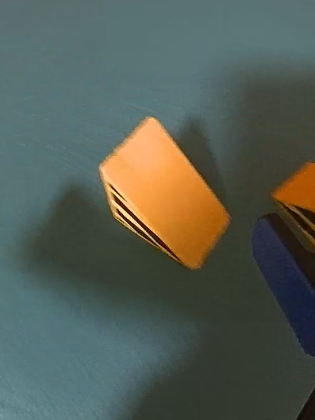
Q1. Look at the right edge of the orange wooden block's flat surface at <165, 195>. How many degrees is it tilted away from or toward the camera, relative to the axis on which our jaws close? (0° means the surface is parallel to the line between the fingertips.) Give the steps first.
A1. Normal (right, down, forward): (0.52, 0.16, -0.84)
Line between the fingertips: (0.99, -0.01, 0.11)
Result: 25° away from the camera

